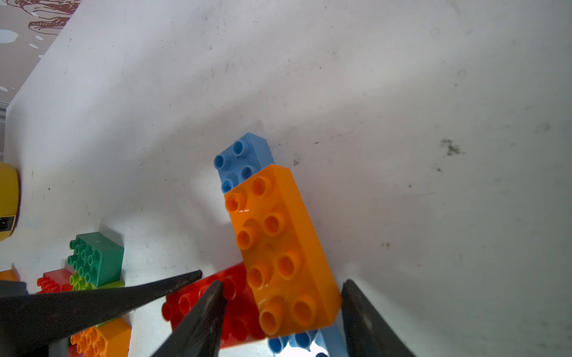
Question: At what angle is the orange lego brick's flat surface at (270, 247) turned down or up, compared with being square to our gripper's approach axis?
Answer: 35 deg up

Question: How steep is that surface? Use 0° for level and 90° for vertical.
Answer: 6 deg

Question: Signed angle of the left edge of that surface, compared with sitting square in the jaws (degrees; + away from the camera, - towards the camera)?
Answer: 23

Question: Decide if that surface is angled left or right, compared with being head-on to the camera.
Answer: Left

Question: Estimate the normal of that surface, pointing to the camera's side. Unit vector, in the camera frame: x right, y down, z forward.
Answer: [-0.38, -0.13, -0.91]

